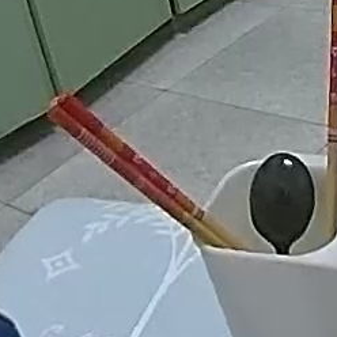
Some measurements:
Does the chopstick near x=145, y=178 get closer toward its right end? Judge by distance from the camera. No
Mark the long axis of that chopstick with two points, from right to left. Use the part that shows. x=238, y=254 and x=54, y=99
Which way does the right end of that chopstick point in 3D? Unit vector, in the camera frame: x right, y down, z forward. (0.66, 0.57, 0.49)
